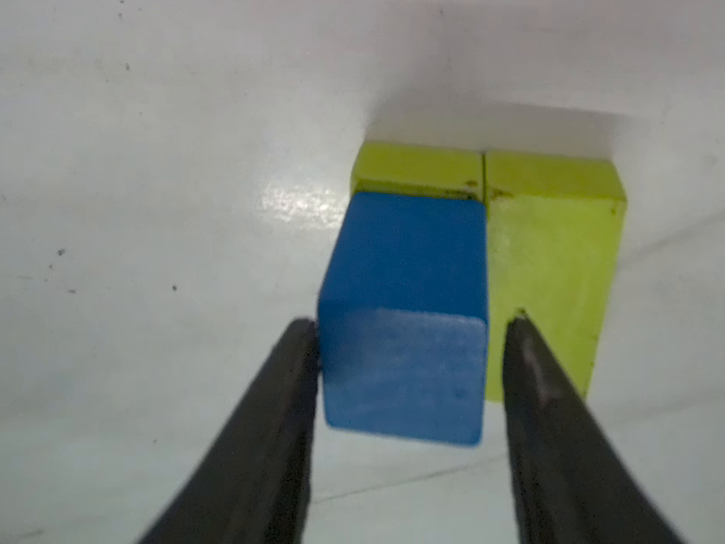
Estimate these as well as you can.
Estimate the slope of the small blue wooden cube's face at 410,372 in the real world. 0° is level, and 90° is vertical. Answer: 5 degrees
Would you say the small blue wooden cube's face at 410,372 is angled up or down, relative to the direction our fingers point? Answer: up
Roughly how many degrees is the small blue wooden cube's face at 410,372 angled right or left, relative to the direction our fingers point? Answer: left by 6 degrees
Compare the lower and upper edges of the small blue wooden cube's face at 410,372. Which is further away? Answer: lower
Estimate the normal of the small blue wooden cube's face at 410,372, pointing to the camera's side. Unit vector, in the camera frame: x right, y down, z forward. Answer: [-0.16, 0.61, -0.78]
